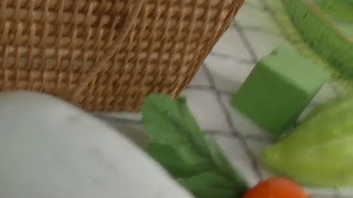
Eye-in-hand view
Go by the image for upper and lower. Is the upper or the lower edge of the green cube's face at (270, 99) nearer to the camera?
upper
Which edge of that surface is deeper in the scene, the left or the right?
left
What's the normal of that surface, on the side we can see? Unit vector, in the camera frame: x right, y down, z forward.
(-0.40, 0.28, -0.87)
